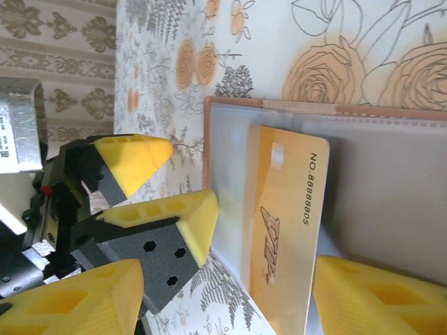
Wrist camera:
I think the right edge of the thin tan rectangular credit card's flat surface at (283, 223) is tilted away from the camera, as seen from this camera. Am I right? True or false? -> False
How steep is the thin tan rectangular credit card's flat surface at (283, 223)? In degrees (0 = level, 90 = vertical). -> 7°
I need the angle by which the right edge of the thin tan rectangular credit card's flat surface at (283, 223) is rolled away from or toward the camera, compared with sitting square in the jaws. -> Toward the camera by 66°
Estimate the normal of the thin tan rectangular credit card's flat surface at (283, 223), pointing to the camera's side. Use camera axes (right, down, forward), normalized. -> x=-0.92, y=0.04, z=-0.40
